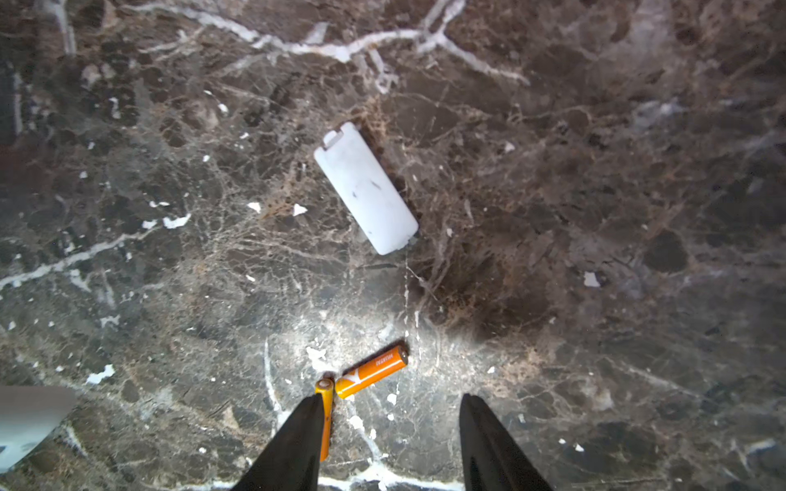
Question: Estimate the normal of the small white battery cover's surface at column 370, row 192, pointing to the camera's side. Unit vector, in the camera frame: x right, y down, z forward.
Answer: (-0.13, 0.17, -0.98)

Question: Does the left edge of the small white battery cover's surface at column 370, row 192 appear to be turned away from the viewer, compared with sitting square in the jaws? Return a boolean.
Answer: True

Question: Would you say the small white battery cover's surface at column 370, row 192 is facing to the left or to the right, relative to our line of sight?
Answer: Left.

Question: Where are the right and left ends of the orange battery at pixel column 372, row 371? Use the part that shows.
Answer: column 406, row 353 and column 335, row 391

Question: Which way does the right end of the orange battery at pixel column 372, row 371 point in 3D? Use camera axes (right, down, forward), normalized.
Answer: (0.82, -0.52, -0.24)

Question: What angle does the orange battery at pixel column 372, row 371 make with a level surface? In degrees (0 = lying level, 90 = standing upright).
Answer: 1°.

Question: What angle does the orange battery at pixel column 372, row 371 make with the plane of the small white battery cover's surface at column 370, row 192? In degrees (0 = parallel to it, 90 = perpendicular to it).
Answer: 2°.

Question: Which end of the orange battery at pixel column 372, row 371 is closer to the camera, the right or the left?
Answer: Right.

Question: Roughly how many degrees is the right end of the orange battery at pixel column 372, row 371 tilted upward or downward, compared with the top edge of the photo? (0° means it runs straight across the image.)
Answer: 29° up.

